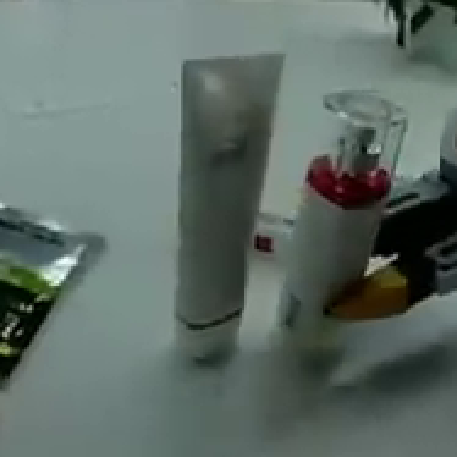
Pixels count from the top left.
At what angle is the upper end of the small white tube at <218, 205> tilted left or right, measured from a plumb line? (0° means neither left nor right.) 0°
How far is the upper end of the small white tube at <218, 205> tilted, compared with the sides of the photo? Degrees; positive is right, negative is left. 7
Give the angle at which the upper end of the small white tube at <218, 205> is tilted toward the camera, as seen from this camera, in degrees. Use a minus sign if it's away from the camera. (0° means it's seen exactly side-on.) 34
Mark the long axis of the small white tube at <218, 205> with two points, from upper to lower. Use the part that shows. <239, 49> and <202, 360>
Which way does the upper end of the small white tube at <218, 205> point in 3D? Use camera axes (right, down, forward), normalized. (0.11, -0.83, -0.55)
